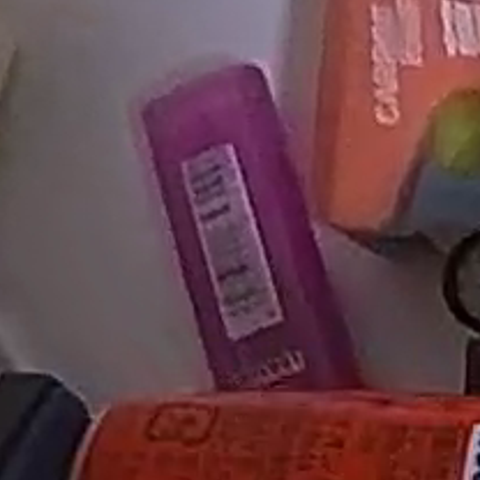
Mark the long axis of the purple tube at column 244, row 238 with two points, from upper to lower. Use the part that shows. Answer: column 198, row 70 and column 293, row 405
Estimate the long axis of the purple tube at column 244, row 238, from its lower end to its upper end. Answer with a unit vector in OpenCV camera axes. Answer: x=-0.25, y=-0.90, z=0.36
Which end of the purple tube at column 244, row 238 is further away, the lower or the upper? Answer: Upper
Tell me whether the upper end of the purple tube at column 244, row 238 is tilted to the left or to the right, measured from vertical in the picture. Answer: Left
